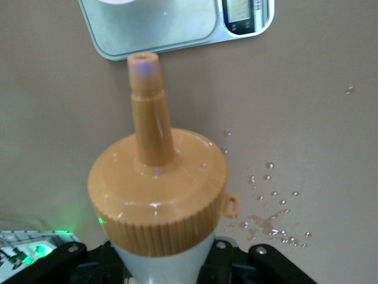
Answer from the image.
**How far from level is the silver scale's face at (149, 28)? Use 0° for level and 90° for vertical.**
2°

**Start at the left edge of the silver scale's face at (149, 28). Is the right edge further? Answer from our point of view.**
no

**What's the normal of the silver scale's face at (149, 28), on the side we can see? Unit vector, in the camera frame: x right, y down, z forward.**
x=-0.14, y=0.51, z=-0.85

